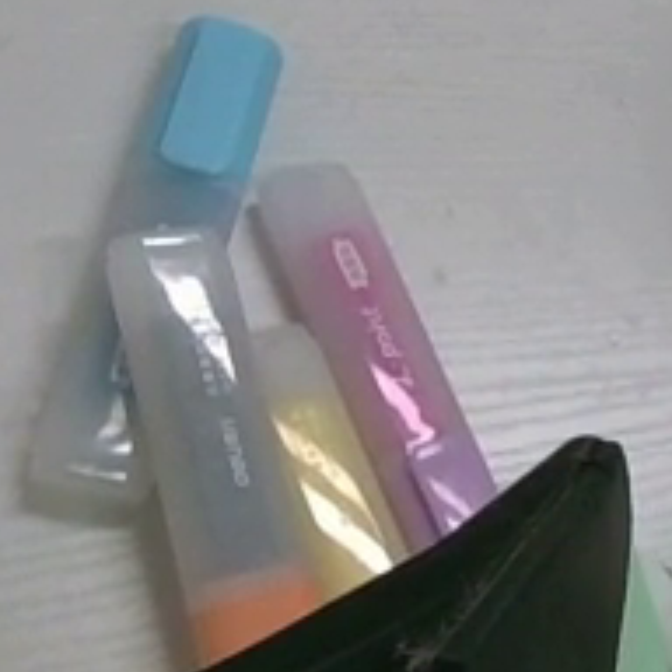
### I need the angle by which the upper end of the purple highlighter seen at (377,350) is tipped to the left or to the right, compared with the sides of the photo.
To the left by 25 degrees.

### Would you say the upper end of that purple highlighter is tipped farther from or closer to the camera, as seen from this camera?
Farther from the camera.

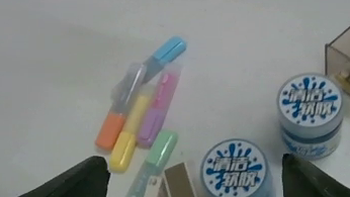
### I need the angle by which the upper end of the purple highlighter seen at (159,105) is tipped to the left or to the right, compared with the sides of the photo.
To the right by 22 degrees.

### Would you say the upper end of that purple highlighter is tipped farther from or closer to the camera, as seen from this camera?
Farther from the camera.

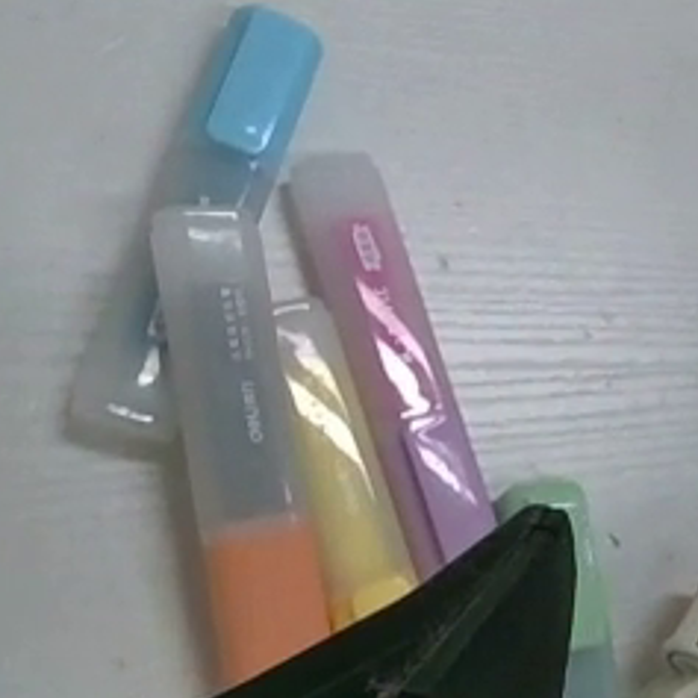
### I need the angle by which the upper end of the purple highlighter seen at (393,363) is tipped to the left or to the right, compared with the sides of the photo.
To the left by 19 degrees.

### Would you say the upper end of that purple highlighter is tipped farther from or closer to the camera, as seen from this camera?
Farther from the camera.

